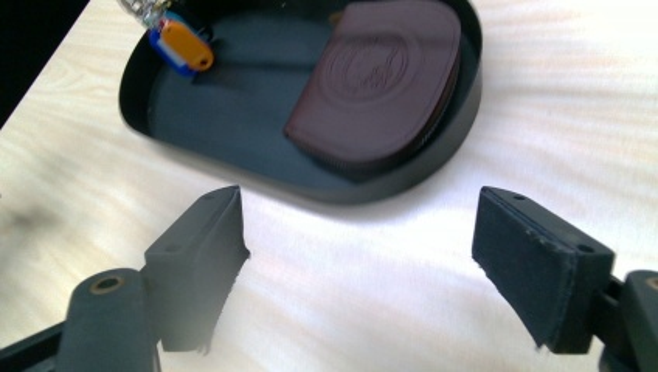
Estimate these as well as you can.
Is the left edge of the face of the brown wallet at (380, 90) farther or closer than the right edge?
farther

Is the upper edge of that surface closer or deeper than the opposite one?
deeper

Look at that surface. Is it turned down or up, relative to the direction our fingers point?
up

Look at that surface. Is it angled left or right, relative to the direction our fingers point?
left

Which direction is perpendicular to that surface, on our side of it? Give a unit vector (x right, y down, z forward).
[-0.39, -0.32, -0.86]

